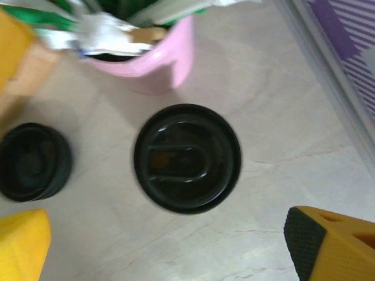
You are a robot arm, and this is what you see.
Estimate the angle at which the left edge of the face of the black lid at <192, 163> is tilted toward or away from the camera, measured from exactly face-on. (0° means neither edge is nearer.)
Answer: 2° away.
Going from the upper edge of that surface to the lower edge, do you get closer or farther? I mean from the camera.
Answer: Farther.
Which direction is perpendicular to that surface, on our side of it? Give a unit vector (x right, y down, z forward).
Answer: (-0.05, 0.07, -1.00)
